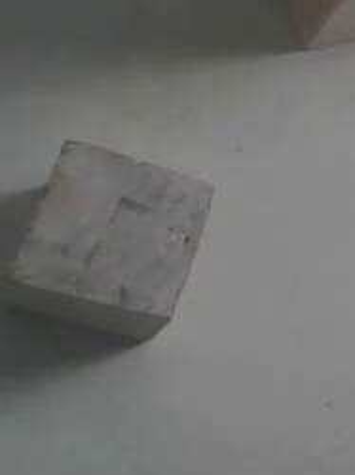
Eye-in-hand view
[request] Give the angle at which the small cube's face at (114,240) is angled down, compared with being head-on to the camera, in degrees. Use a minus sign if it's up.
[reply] -14
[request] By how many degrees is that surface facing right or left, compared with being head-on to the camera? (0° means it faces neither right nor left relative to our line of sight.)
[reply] Right by 6°
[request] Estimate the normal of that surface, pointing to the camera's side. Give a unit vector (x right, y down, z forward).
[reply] (0.15, -0.24, -0.96)
